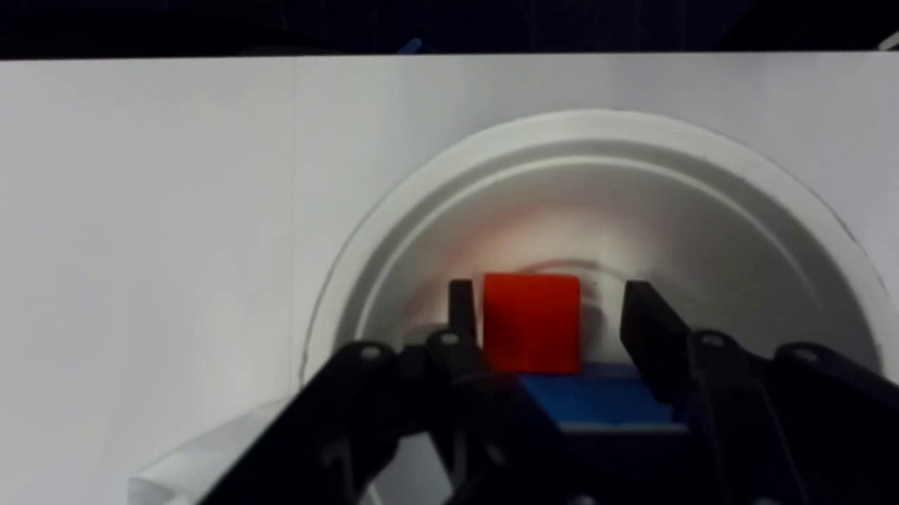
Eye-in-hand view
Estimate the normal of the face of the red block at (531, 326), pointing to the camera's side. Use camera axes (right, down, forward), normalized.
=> (-0.07, -0.15, -0.99)
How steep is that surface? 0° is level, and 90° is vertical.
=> 8°
